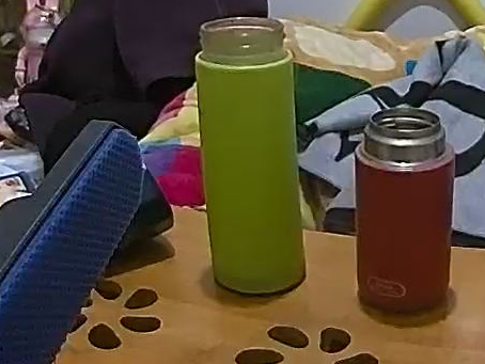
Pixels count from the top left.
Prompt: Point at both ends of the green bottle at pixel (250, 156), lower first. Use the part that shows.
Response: (265, 293) and (240, 17)

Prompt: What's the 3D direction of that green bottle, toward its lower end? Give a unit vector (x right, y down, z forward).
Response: (0.07, 0.90, 0.42)

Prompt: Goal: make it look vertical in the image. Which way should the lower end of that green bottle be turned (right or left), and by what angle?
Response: Turn it left by 5 degrees

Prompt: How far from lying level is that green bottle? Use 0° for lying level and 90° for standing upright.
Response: 89 degrees

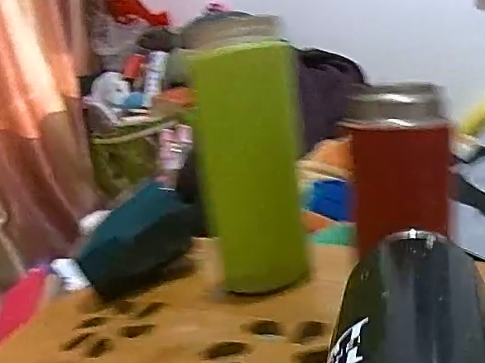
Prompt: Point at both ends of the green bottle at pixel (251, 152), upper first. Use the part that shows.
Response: (240, 14) and (270, 291)

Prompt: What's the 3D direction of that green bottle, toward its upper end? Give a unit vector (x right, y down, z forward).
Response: (-0.15, -0.97, -0.17)

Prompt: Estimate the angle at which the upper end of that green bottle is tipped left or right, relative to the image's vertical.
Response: Left by 6 degrees

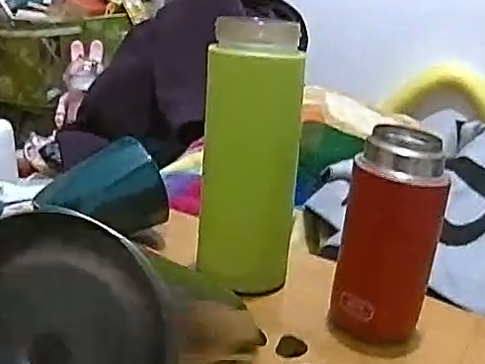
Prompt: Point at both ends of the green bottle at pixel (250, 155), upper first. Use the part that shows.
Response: (260, 18) and (237, 293)

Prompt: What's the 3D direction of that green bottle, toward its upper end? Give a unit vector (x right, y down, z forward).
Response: (0.09, -0.95, -0.31)

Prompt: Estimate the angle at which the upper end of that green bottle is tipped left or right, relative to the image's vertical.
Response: Right by 5 degrees

